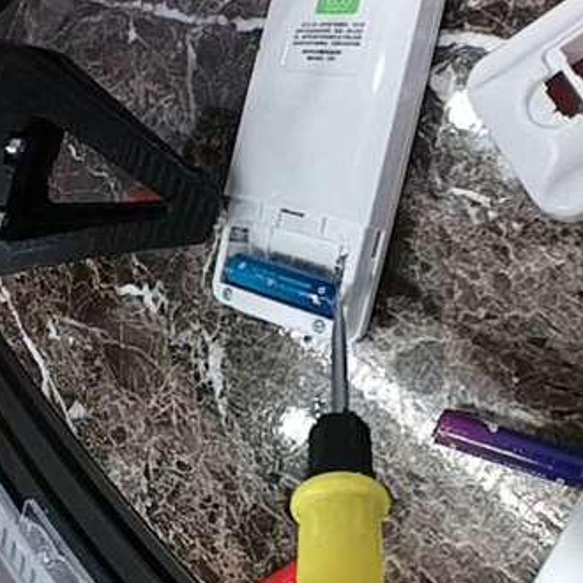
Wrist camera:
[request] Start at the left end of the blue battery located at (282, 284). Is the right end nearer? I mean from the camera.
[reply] yes
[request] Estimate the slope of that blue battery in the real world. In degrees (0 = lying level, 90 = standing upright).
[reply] 2 degrees
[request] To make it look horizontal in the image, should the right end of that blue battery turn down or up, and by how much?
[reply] turn it 18 degrees up
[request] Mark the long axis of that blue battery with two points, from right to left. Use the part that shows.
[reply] (338, 302) and (226, 266)
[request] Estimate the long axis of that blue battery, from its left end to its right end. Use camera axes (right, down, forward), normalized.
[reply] [0.81, 0.26, -0.53]
